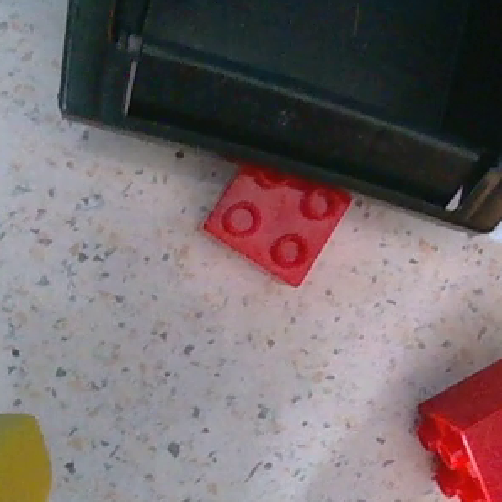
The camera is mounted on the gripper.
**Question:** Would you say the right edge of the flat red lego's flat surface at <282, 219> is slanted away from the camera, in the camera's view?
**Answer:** Yep

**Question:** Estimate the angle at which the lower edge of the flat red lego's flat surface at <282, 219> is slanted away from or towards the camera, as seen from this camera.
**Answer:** 0°

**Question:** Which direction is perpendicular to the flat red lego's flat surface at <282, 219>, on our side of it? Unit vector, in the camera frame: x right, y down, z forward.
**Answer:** [0.14, 0.04, -0.99]

